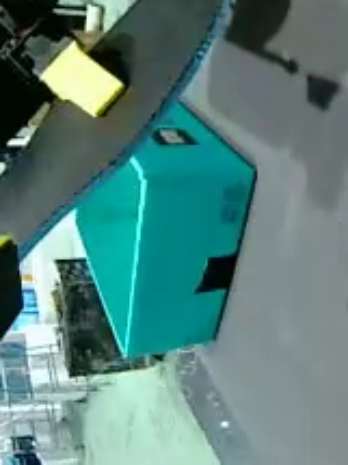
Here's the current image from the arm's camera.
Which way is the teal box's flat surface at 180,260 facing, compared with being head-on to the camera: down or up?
Down
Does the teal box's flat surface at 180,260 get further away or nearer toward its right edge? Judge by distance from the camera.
Further away
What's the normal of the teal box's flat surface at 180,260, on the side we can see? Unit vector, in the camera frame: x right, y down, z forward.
[0.37, 0.54, -0.76]
